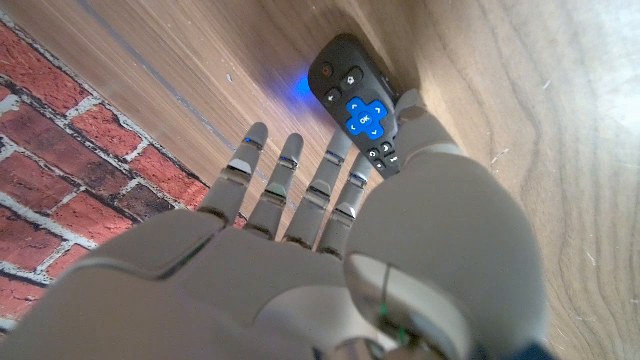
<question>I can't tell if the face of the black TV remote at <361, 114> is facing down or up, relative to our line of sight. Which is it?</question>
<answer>down</answer>
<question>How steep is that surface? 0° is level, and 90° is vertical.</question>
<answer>19 deg</answer>
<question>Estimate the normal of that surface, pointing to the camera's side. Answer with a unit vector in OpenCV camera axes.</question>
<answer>(-0.27, 0.62, -0.74)</answer>
